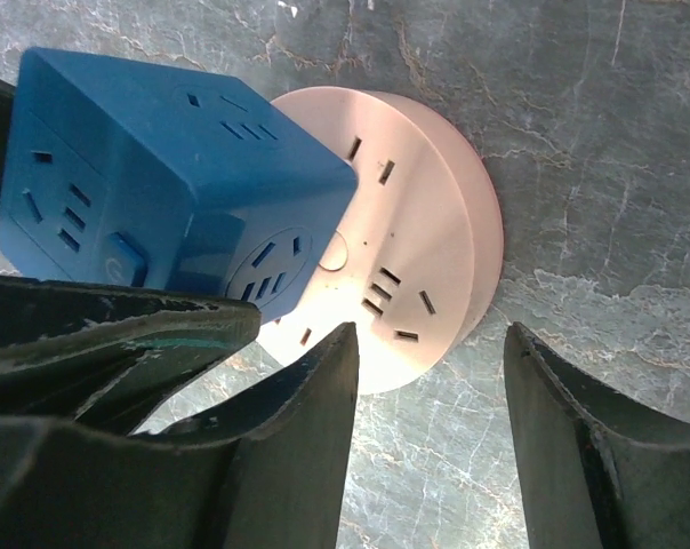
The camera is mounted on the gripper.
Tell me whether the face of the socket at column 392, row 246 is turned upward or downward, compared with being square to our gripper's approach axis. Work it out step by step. Normal (right, down, forward): x=-0.54, y=0.24, z=-0.81
Fingers: x=0.12, y=-0.77, z=0.62
Result: Up
